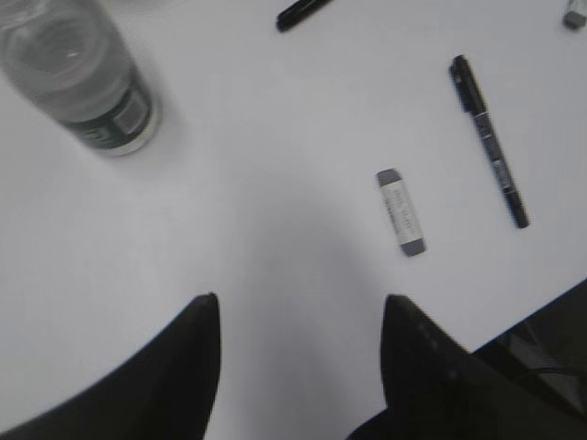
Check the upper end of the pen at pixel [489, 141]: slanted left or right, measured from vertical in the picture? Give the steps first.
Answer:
Ends: upper [456, 57]; lower [524, 227]
Result: left
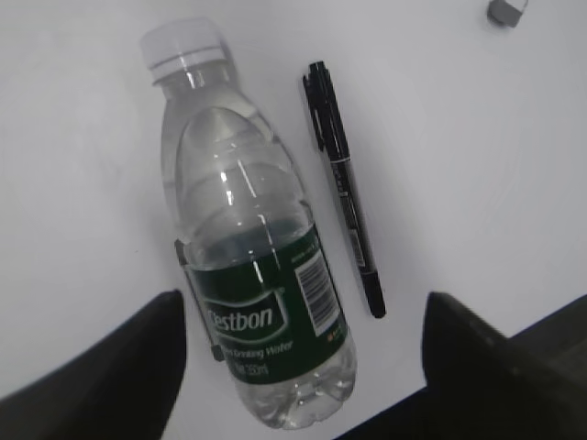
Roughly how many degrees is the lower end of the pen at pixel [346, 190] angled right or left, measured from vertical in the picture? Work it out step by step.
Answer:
Ends: lower [380, 317]; upper [312, 63]
Result: 15 deg right
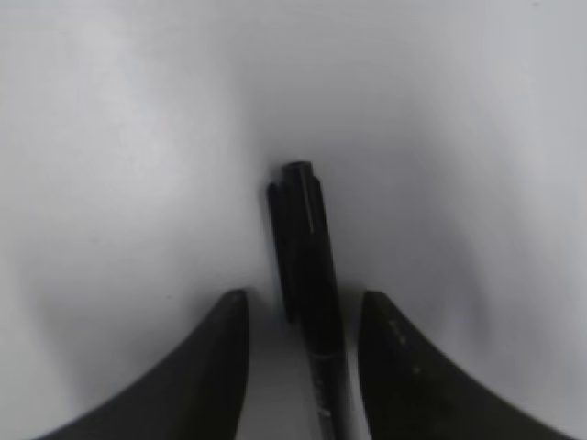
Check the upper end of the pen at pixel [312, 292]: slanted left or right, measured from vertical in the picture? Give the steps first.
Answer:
Ends: upper [289, 163]; lower [339, 439]
Result: left
